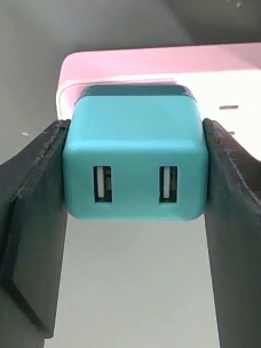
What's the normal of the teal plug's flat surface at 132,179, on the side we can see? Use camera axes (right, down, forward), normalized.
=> [-0.03, 0.48, -0.88]
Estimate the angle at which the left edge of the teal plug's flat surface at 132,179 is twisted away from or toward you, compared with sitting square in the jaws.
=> Away from me by 1 degree
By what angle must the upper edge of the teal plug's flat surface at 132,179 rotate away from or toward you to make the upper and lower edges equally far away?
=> Turn it away from me by 29 degrees
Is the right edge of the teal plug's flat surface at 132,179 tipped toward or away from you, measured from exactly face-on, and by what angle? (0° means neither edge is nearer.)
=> Toward me by 2 degrees
